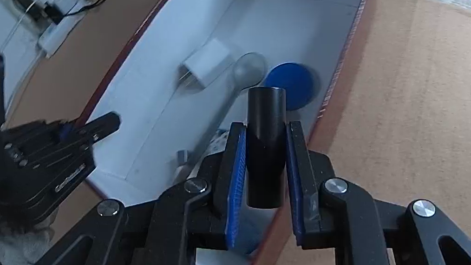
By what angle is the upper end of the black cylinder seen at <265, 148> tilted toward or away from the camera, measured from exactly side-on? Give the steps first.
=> Ends: upper <267, 87>; lower <264, 208>
Axis, lower to upper (right, down, forward): [0.03, -1.00, -0.05]
Result: toward the camera by 6°
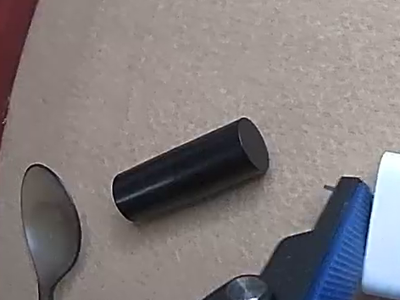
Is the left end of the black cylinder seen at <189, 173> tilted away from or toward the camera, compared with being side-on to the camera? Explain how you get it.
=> Ends: left <115, 204>; right <265, 142>
Axis, right to left (right, down, forward): [-0.81, 0.34, 0.48]
Result: away from the camera
